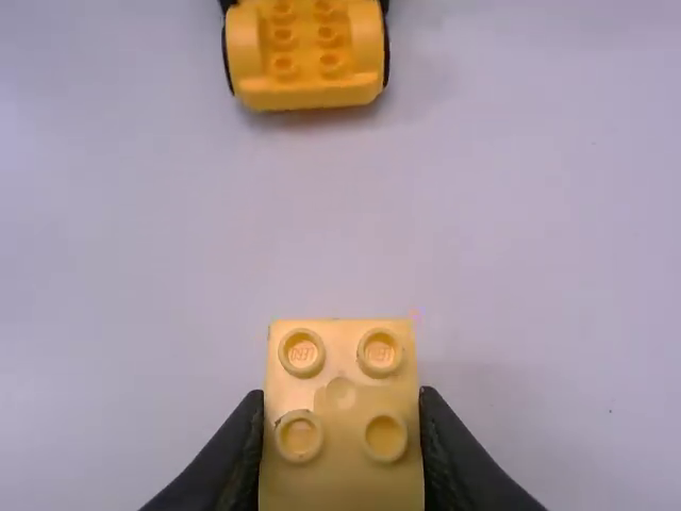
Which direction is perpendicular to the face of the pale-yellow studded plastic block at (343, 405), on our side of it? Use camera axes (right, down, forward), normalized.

x=-0.03, y=-0.42, z=-0.91

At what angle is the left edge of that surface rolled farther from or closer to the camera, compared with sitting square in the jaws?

Farther from the camera by 1°.

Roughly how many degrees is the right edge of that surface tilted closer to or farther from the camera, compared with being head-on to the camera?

Closer to the camera by 1°.

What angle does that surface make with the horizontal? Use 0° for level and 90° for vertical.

3°.

